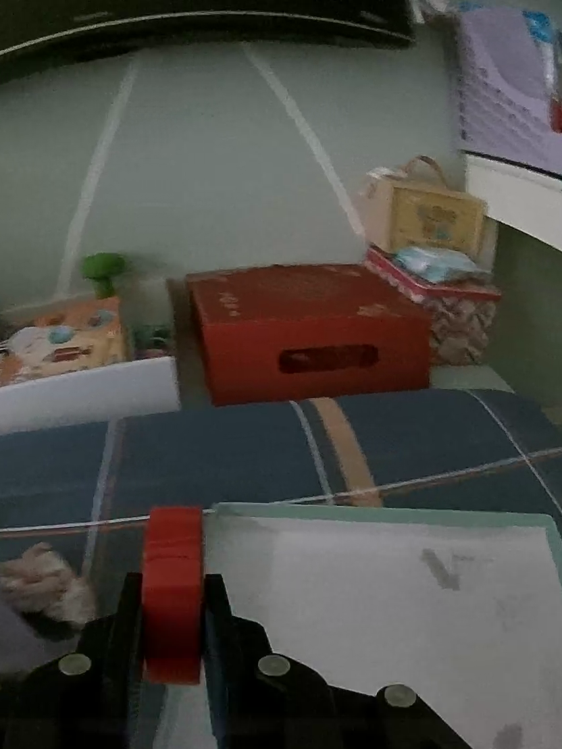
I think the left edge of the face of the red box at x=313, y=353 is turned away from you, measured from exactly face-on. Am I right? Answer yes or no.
No

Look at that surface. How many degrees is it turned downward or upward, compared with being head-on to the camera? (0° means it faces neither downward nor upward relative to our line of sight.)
Downward by 7 deg

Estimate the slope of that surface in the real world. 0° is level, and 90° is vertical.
70 deg

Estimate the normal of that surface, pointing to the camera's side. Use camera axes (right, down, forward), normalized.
(0.26, 0.17, -0.95)

